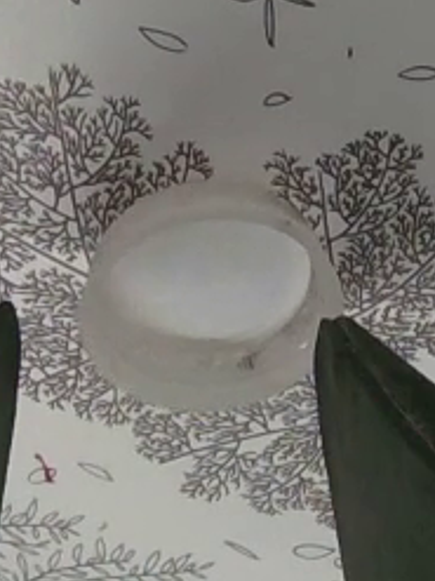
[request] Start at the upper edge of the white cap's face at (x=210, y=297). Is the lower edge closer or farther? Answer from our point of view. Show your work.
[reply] Normal (right, down, forward): (-0.08, 0.60, -0.79)
Result: farther
